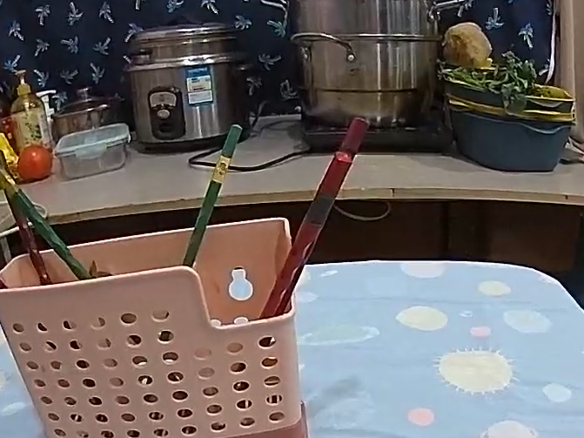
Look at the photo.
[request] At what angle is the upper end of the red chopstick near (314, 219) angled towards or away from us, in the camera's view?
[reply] Towards by 4°
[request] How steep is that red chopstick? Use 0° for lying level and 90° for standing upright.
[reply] 58°
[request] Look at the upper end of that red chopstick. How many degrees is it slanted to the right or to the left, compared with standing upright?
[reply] Right by 29°
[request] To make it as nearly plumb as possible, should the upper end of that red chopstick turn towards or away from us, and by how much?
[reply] Turn it towards us by 16°
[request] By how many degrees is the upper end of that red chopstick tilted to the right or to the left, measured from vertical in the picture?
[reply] Right by 25°
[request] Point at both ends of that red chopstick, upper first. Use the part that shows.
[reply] (361, 118) and (268, 321)
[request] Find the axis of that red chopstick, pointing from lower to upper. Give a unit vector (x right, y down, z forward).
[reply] (0.41, -0.91, -0.08)
